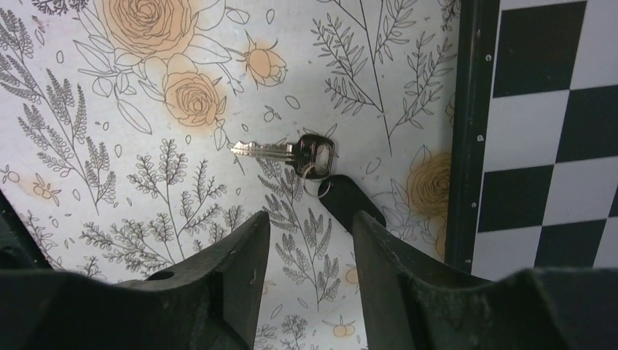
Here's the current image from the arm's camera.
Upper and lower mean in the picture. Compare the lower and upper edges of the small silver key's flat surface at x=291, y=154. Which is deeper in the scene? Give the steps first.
Normal (right, down, forward): x=0.00, y=0.36, z=-0.93
Result: Lower

